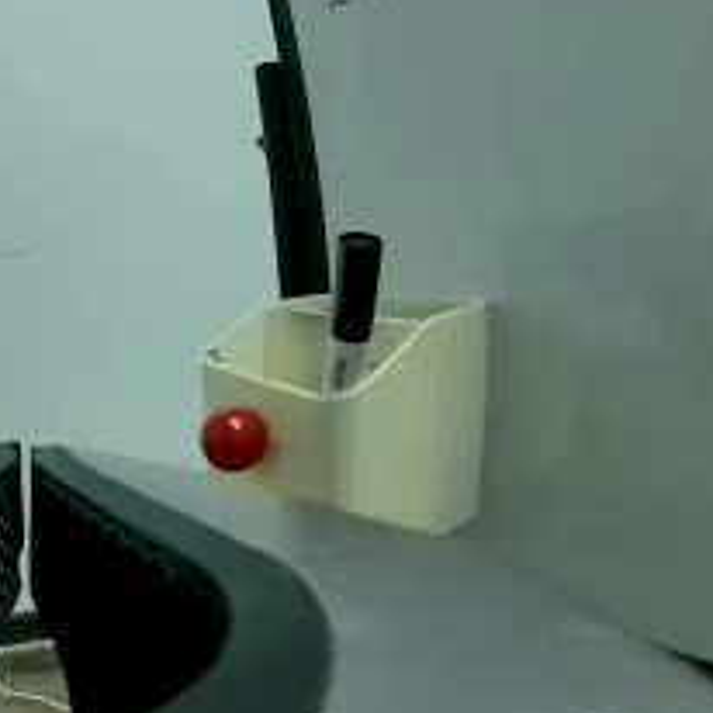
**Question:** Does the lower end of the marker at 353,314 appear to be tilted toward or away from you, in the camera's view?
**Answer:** Away

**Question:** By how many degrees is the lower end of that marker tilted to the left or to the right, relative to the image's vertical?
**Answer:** 7° left

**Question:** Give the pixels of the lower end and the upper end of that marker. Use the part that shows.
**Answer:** 341,395 and 360,233

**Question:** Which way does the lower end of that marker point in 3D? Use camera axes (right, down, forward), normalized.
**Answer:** [-0.13, 0.87, 0.48]

